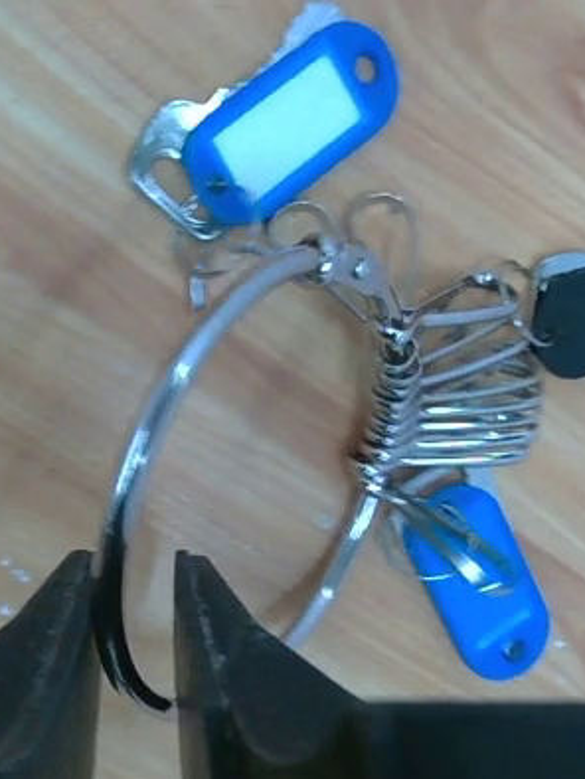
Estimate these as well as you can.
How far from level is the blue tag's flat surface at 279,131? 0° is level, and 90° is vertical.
14 degrees.

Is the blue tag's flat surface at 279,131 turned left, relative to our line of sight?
No.

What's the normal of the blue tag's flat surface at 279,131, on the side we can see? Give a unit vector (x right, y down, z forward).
[0.17, 0.09, -0.98]

